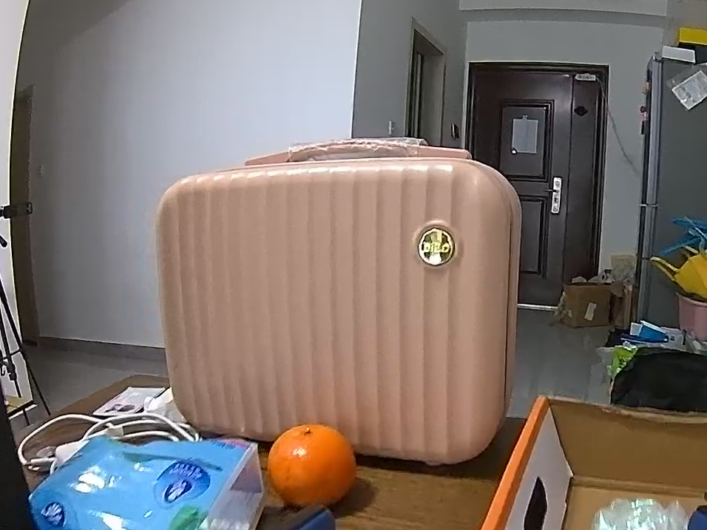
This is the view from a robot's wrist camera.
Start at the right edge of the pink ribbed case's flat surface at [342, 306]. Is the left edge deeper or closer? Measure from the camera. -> deeper
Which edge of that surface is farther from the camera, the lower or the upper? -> lower
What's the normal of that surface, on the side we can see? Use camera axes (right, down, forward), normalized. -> [-0.37, 0.12, -0.92]
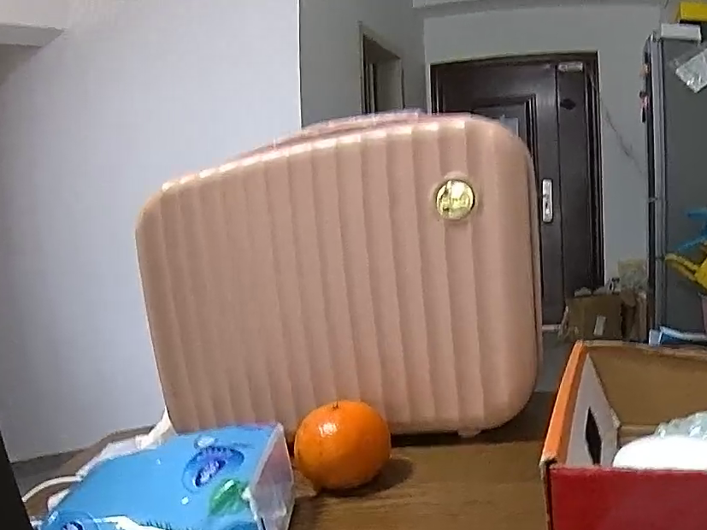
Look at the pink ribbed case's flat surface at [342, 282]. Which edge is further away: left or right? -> left
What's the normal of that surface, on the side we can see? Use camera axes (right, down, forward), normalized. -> [-0.30, 0.09, -0.95]
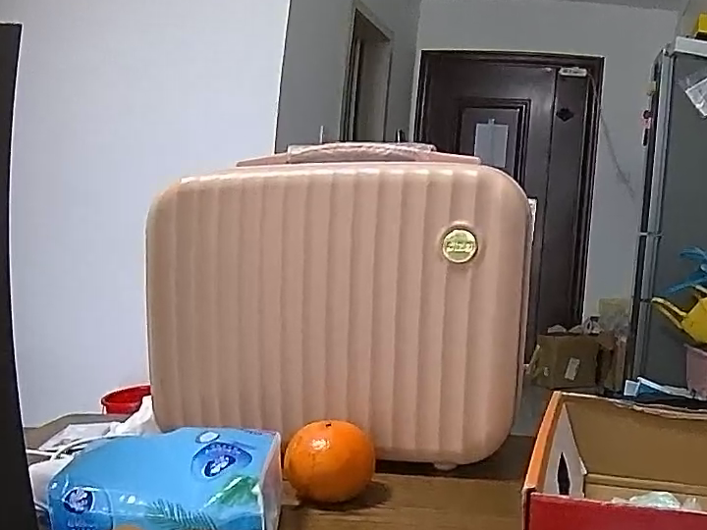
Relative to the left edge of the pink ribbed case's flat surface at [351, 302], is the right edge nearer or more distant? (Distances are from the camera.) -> nearer
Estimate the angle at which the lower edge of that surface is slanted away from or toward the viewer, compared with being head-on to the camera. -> away by 6 degrees
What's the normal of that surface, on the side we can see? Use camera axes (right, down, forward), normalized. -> [-0.24, 0.04, -0.97]
